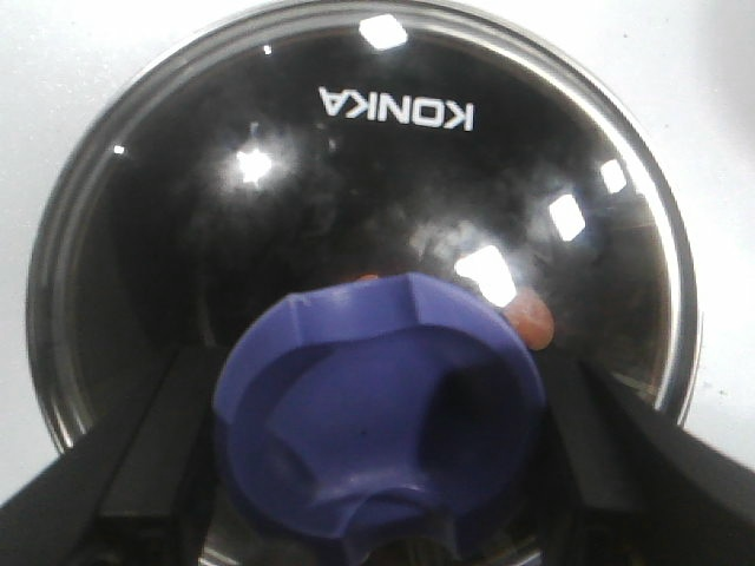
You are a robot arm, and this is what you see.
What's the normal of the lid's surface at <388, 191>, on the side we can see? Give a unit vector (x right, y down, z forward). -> x=0.02, y=0.11, z=-0.99
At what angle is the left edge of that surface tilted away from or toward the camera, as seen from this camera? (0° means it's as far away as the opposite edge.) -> 2° toward
